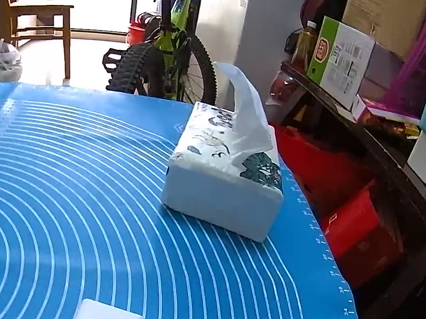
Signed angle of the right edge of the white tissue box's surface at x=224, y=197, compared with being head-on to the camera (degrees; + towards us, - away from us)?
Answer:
6
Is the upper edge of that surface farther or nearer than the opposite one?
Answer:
nearer
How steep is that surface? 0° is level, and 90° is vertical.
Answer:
89°
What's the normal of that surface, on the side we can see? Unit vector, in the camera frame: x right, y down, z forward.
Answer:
x=-0.11, y=0.44, z=-0.89
